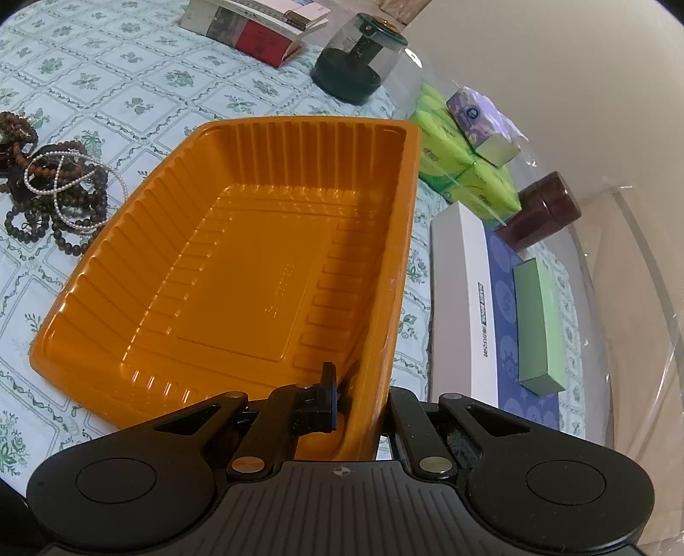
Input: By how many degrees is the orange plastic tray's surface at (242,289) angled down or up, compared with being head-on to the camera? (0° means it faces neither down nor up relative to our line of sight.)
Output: 36 deg up
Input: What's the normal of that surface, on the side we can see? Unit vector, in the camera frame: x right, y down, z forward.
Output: (-0.04, -0.59, -0.80)
